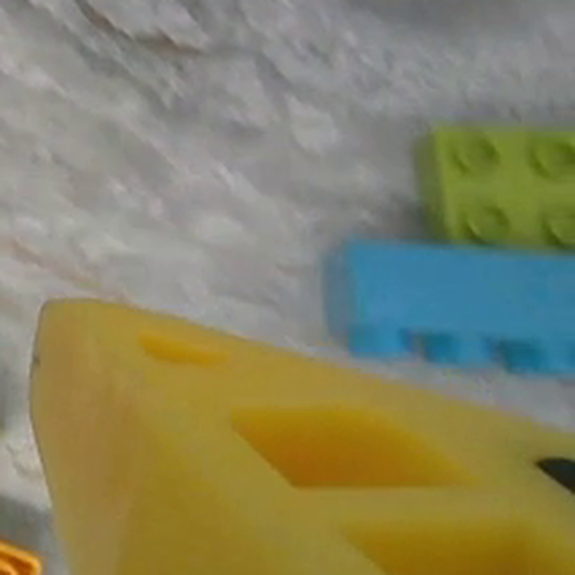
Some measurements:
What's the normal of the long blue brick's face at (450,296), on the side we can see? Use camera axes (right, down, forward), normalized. x=0.12, y=-0.06, z=-0.99
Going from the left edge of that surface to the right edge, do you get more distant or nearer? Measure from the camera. More distant.
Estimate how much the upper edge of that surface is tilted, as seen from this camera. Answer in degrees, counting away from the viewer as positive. 4
